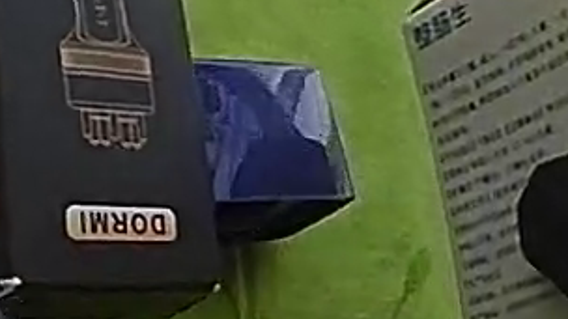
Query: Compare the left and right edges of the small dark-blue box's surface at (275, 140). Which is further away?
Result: The right edge
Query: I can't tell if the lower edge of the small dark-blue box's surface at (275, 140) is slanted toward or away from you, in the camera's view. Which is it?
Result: Toward me
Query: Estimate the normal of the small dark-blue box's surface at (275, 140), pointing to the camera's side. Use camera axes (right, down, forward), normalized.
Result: x=0.66, y=-0.40, z=-0.64
